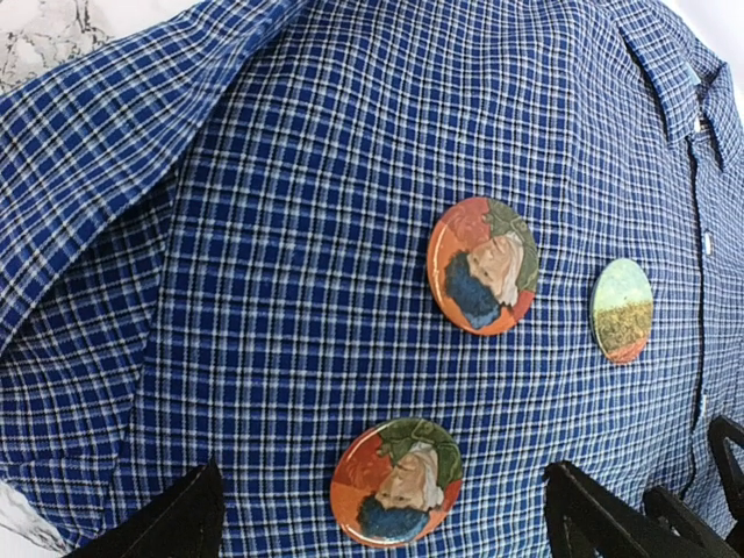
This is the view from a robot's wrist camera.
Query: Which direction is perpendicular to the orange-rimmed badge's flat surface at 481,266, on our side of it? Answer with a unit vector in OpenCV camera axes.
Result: x=0.30, y=-0.08, z=-0.95
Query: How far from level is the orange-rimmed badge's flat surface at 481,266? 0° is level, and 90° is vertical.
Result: 1°
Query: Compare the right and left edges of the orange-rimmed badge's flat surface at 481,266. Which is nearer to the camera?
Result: Left
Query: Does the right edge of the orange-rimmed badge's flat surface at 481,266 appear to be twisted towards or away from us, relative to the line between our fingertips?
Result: Away
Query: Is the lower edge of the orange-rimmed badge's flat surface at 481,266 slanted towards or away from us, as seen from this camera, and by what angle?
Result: Towards by 7°
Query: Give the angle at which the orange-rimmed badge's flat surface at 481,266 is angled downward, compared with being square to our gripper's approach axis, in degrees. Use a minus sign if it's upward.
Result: -28
